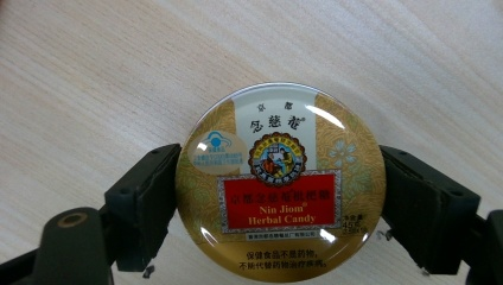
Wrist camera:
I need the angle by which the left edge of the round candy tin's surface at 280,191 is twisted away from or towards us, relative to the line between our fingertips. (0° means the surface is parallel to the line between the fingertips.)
away by 2°
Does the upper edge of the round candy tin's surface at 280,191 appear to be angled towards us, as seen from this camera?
yes
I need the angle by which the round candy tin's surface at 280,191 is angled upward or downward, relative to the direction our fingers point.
up by 6°
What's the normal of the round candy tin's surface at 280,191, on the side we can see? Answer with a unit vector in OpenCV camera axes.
[-0.03, 0.20, -0.98]
